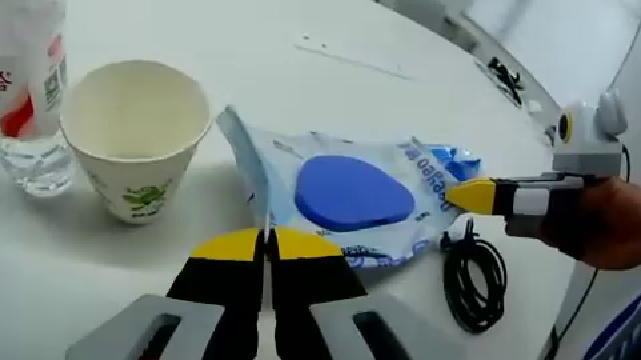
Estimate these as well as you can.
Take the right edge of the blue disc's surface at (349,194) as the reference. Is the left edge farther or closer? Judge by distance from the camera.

closer

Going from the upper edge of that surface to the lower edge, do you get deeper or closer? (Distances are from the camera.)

closer

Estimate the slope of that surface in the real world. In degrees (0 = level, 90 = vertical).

3 degrees

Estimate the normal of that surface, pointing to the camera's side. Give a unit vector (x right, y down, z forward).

(0.48, -0.58, -0.65)

